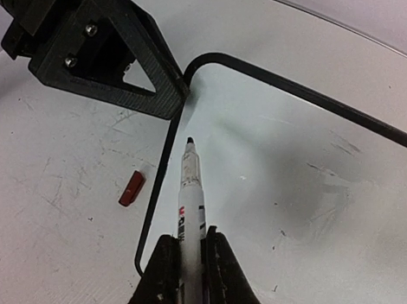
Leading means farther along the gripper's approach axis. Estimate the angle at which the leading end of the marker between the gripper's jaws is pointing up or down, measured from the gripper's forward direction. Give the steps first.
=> Ends: upper (x=191, y=137); lower (x=192, y=303)
Axis, lower to upper (right, down, forward): x=-0.04, y=-0.61, z=0.79
Fingers: x=-0.04, y=-0.60, z=0.80
Result: 1° up
